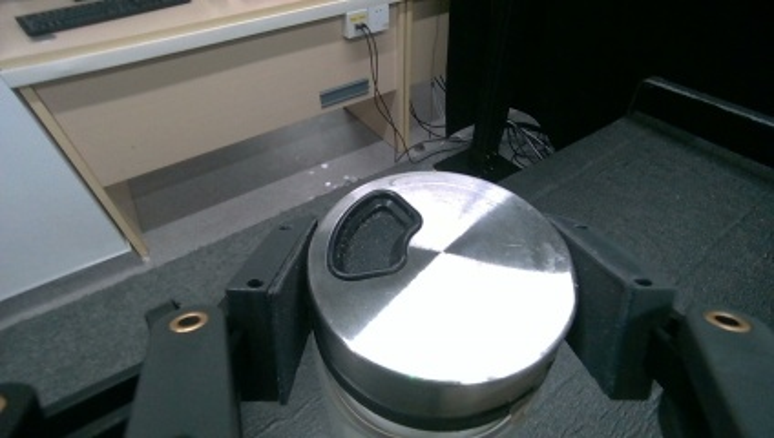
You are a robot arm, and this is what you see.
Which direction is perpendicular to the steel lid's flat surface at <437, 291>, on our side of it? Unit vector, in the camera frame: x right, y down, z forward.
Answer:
[-0.01, -0.68, -0.73]
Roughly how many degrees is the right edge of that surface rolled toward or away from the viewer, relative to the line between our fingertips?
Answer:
0°
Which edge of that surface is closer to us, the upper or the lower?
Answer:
the lower edge
